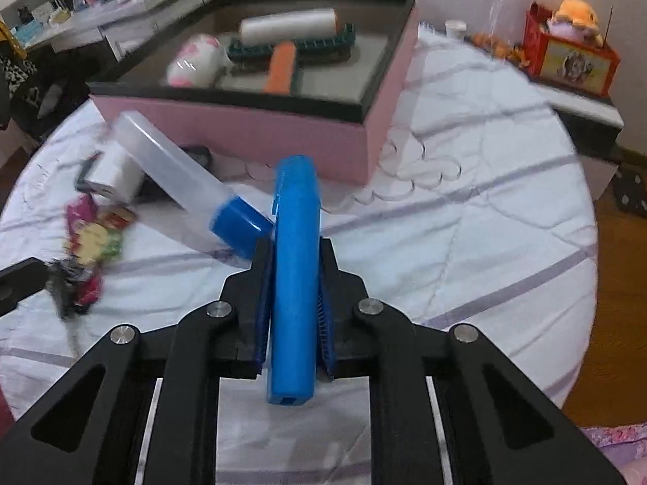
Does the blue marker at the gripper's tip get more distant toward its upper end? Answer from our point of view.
Yes
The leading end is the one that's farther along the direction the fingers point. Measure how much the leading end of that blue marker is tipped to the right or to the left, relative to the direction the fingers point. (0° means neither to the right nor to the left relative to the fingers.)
To the right by 2°
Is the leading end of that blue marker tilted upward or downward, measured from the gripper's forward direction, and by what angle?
Upward by 30°
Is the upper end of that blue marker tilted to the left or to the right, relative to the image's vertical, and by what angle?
To the right by 1°
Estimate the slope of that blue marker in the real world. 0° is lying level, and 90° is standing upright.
1°
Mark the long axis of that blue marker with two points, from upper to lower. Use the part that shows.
(298, 156) and (292, 405)
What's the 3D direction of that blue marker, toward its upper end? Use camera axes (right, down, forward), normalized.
x=-0.03, y=-0.85, z=0.53
